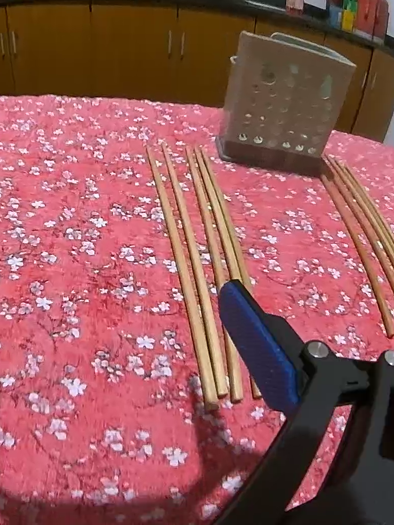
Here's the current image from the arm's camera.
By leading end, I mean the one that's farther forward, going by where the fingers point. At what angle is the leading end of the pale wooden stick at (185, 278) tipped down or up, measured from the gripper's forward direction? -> Up by 23°.
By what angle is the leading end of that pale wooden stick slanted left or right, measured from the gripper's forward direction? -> 0°.
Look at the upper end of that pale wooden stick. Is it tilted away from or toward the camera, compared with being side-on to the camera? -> Away.
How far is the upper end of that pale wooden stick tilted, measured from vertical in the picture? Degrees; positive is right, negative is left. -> -14
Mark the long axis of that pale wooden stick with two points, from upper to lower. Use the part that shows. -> (147, 147) and (212, 408)
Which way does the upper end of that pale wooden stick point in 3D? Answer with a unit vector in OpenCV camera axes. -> [-0.25, -0.77, 0.58]
